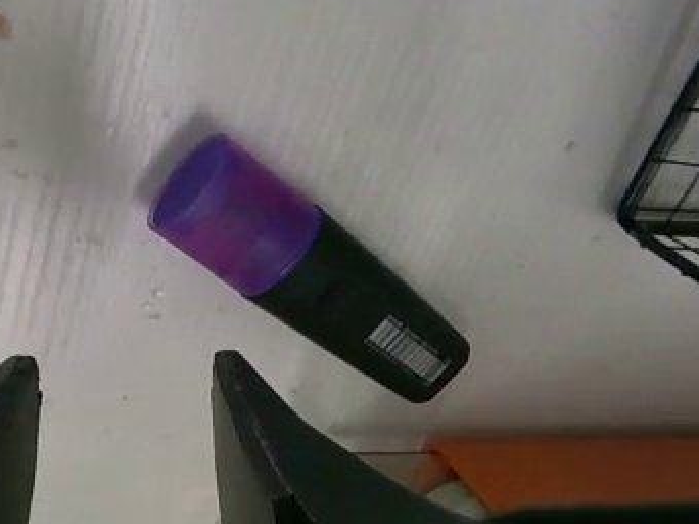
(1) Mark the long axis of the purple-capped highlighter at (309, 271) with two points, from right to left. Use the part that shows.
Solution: (450, 381) and (176, 167)
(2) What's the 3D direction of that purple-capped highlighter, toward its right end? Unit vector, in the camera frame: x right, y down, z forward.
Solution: [0.57, 0.48, 0.66]
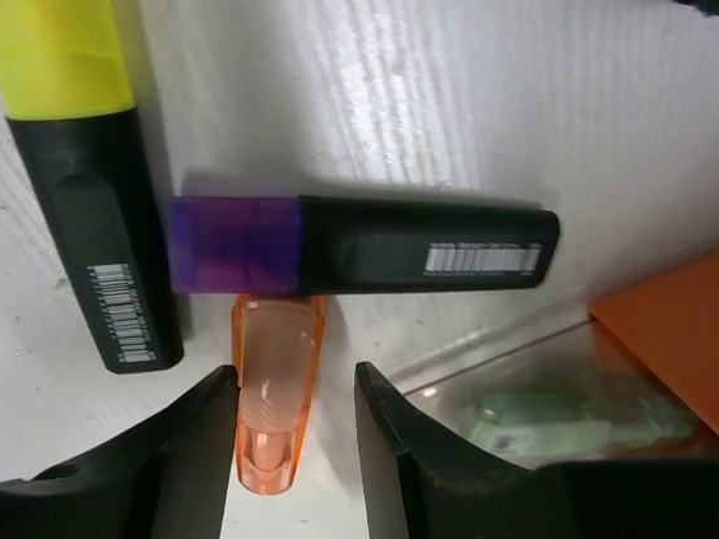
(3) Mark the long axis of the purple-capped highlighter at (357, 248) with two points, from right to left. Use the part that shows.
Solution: (558, 252) and (168, 246)
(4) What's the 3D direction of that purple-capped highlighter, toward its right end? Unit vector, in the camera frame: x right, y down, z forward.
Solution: [0.97, 0.01, 0.25]
